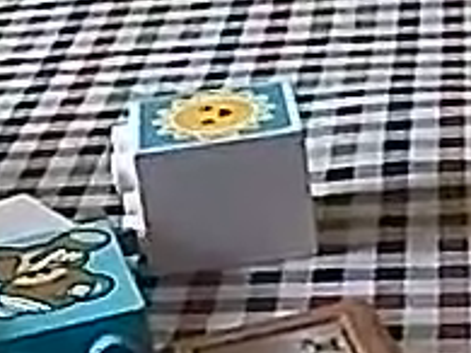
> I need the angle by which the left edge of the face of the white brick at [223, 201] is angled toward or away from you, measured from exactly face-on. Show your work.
Normal (right, down, forward): [0.06, 0.36, -0.93]
Result: toward by 3°
